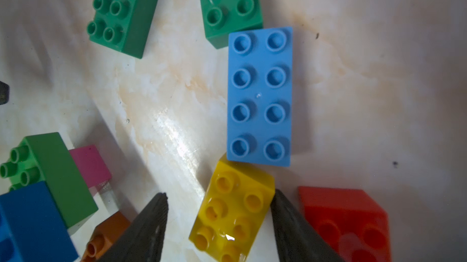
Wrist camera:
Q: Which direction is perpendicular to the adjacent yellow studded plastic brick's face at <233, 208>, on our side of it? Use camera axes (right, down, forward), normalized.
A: (-0.21, 0.08, -0.97)
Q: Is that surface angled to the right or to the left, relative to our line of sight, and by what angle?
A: to the left by 14°
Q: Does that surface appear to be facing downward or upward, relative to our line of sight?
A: downward
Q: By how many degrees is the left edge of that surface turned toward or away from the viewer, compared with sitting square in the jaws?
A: away from the viewer by 17°
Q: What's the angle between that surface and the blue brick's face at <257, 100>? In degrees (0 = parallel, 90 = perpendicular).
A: 2°
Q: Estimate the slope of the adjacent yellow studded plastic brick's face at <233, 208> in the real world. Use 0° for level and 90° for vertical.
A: 2°
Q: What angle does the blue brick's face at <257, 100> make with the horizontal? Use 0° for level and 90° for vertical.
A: 2°
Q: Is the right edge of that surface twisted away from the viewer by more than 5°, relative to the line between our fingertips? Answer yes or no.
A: no
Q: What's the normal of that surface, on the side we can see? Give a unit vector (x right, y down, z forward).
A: (-0.23, 0.11, -0.97)
